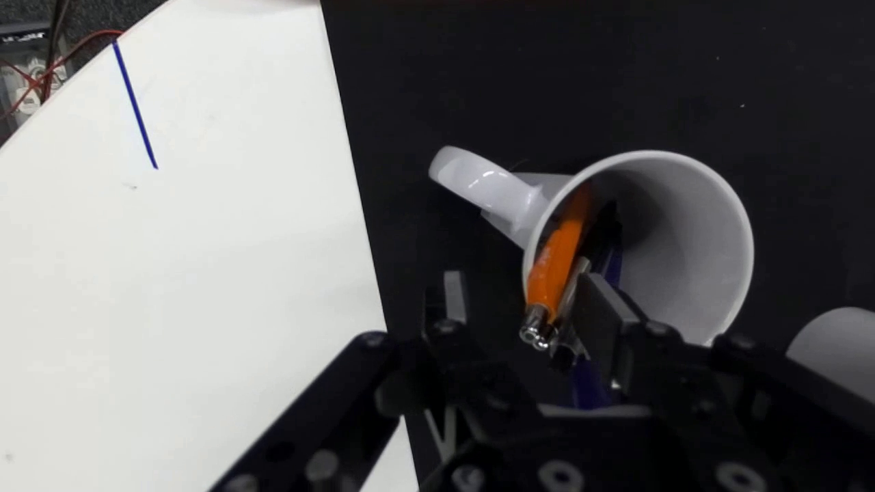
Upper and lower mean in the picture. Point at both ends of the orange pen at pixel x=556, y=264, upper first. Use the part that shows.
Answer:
x=586, y=182 and x=527, y=344
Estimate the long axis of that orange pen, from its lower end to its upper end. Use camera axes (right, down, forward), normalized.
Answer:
x=0.39, y=-0.50, z=0.78
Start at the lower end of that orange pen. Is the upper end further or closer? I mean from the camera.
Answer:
further
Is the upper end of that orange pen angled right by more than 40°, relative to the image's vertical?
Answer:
no
